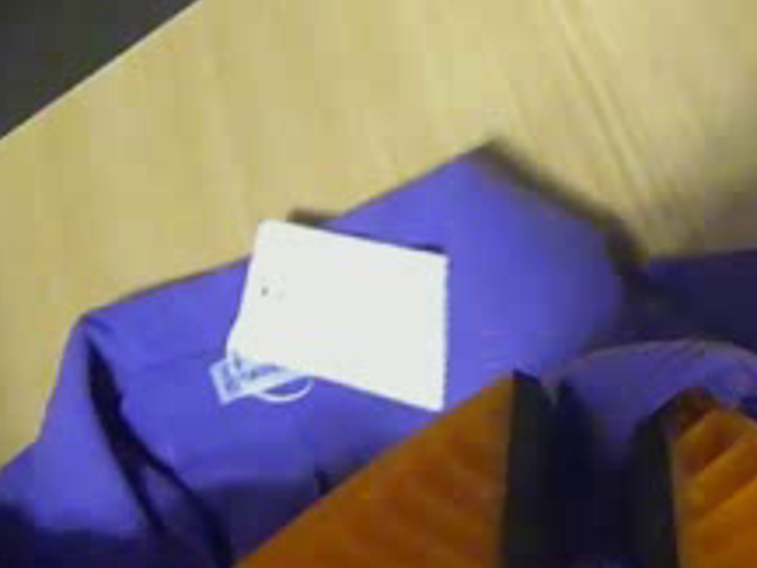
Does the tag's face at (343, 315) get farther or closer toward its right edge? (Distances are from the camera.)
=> Closer
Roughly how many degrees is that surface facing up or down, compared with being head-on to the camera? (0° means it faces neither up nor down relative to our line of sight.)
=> 2 deg up
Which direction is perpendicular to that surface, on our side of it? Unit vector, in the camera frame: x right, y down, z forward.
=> [-0.64, -0.05, -0.77]
